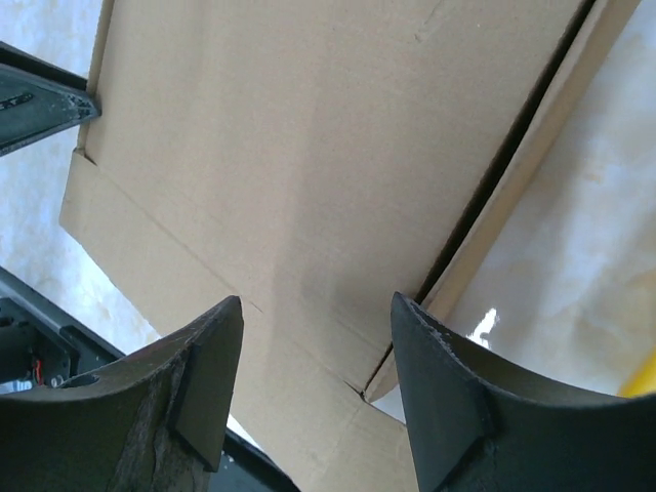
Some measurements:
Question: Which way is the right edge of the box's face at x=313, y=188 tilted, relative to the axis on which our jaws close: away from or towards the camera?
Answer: towards

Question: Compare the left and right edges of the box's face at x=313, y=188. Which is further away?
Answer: left

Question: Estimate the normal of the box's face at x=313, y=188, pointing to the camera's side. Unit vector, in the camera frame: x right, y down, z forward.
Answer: [-0.57, 0.07, -0.82]

